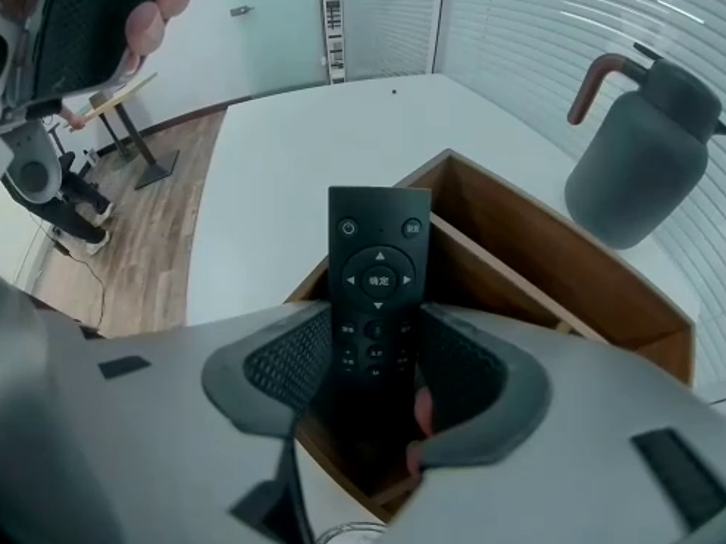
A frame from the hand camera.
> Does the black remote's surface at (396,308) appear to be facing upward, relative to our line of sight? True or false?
false
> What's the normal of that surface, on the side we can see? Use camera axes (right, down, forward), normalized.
[-0.09, 0.35, -0.93]
